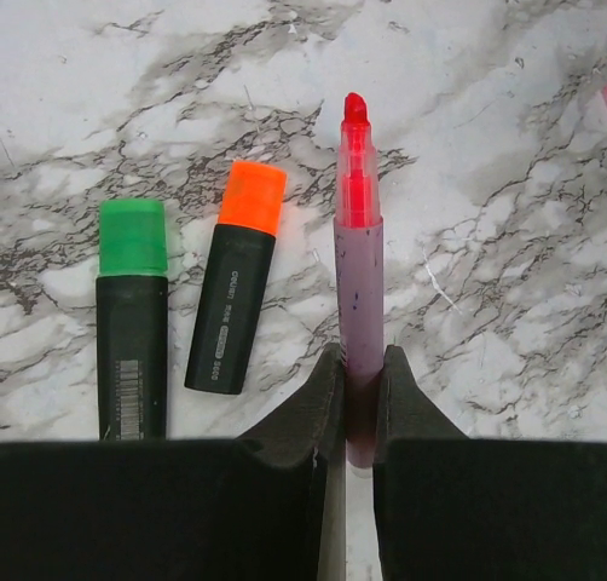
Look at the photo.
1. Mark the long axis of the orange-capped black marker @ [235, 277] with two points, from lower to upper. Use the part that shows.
[214, 392] and [258, 163]
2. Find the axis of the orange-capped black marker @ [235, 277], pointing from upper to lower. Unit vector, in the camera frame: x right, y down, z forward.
(-0.16, 0.97, -0.17)
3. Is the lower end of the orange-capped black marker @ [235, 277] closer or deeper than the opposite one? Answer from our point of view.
closer
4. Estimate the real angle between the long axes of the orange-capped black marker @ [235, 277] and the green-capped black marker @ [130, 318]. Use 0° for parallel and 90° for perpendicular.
12 deg
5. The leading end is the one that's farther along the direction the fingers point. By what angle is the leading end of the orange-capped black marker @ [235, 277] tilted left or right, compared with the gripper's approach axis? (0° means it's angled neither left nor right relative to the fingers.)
right by 9 deg
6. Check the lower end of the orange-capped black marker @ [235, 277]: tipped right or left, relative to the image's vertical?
left
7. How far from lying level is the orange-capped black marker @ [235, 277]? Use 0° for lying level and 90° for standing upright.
3 deg
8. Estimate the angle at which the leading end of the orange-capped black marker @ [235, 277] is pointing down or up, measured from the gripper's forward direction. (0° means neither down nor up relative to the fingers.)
up by 30 deg
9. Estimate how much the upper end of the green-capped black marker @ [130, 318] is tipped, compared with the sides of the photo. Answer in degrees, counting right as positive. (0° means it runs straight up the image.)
0
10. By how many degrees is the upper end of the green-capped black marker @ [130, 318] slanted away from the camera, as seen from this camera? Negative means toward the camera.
6
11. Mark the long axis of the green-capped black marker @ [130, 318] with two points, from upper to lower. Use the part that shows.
[131, 198] and [131, 441]
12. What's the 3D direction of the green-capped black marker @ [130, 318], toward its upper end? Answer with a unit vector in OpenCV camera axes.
(-0.04, -0.99, 0.15)
